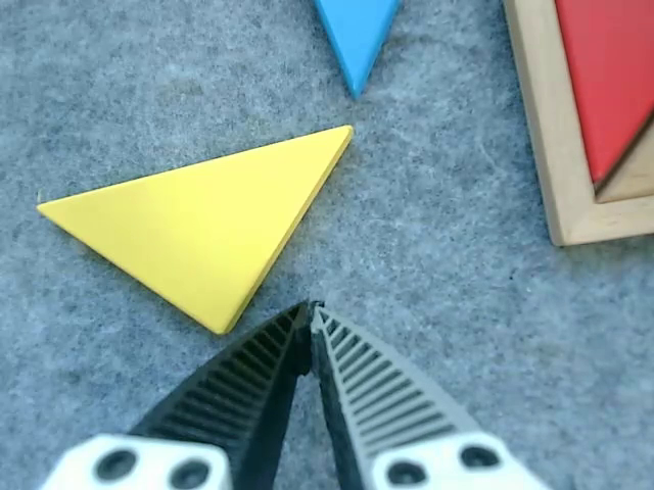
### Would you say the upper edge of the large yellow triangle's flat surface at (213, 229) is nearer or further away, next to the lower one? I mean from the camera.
Further away.

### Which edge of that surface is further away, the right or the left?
The left edge.

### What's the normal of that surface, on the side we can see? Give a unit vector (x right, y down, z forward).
x=-0.13, y=-0.10, z=-0.99

